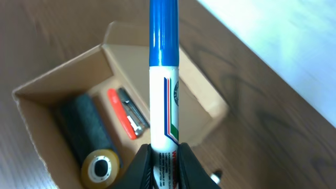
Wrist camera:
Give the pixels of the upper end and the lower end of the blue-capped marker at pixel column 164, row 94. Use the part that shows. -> column 163, row 0 and column 166, row 188
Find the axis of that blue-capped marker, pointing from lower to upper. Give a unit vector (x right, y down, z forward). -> [-0.02, -1.00, -0.03]
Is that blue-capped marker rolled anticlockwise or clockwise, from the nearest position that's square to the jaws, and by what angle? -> 1 degree anticlockwise
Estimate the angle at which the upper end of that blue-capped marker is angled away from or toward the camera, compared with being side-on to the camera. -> 2 degrees toward
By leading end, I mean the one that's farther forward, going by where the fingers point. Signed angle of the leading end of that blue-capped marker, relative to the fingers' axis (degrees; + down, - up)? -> -67
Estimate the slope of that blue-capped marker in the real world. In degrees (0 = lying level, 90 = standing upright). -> 20 degrees
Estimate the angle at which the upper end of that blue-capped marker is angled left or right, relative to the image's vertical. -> 1 degree left
